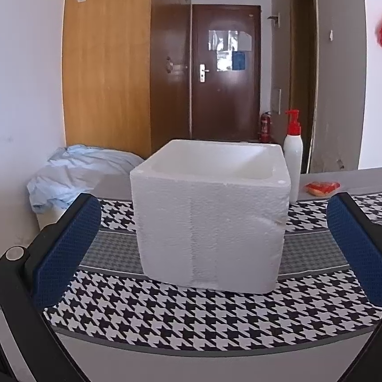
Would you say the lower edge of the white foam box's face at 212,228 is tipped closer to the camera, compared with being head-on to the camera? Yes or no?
no
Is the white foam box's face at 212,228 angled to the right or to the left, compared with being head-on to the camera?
left
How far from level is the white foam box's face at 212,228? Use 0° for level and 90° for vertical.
90°
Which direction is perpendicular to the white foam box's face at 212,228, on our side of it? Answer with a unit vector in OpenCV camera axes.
(-0.23, 0.41, -0.88)
